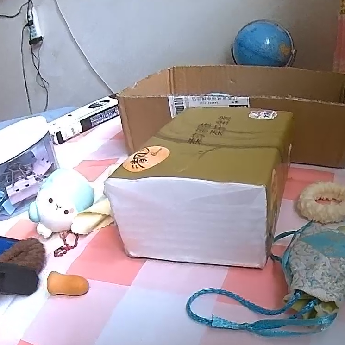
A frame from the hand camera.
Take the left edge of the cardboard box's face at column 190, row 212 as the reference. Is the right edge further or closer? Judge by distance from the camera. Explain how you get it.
Normal (right, down, forward): [-0.36, 0.42, -0.83]
Result: Closer

